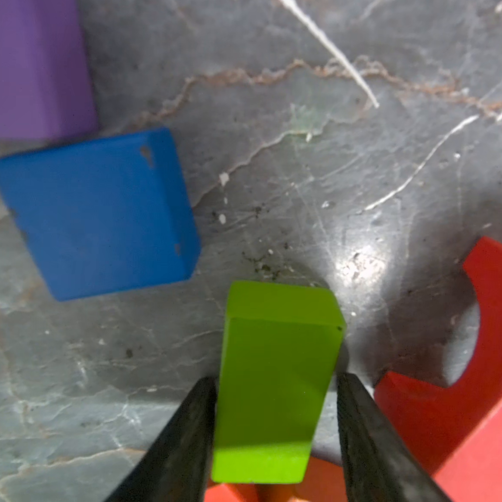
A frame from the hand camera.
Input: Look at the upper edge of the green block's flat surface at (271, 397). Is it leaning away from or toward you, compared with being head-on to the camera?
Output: Toward me
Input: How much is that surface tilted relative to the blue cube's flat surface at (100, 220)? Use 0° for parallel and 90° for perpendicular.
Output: 3°
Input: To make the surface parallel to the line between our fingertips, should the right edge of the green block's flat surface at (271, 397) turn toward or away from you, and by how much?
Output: Turn it toward me by 4°
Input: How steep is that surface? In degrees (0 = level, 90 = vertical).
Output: 2°
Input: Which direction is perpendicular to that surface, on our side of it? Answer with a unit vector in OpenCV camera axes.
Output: x=0.00, y=0.41, z=-0.91
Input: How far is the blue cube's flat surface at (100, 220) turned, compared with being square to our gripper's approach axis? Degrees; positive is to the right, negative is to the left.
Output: 4
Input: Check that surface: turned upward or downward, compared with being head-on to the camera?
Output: Downward
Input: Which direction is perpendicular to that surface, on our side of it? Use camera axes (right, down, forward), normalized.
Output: x=0.01, y=0.45, z=-0.89
